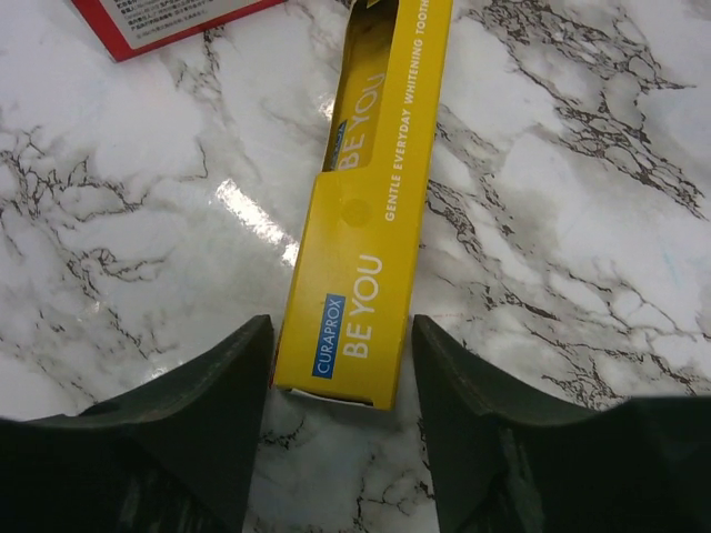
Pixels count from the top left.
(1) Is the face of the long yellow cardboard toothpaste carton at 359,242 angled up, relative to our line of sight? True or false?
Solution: True.
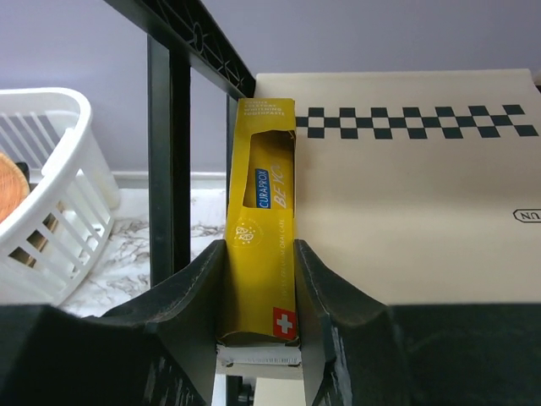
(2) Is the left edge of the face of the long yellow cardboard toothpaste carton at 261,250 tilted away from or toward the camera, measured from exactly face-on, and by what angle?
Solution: Toward the camera by 8°.
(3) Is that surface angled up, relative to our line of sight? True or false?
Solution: True.
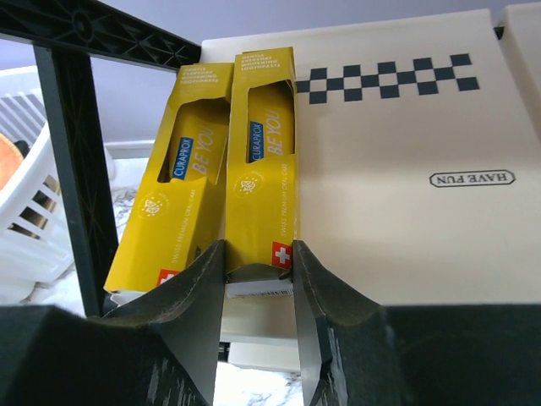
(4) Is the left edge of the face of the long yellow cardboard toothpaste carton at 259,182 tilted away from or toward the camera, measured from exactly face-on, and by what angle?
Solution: Away from the camera by 6°.
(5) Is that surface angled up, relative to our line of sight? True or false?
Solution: True.
